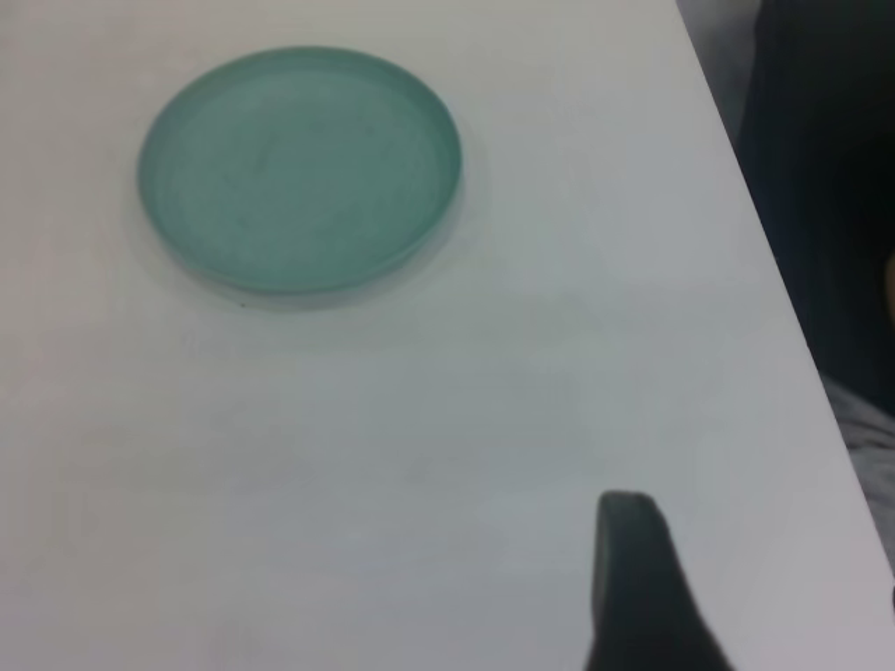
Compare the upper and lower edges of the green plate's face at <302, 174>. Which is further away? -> The upper edge
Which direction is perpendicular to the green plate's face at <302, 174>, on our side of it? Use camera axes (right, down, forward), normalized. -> x=0.03, y=-0.51, z=-0.86
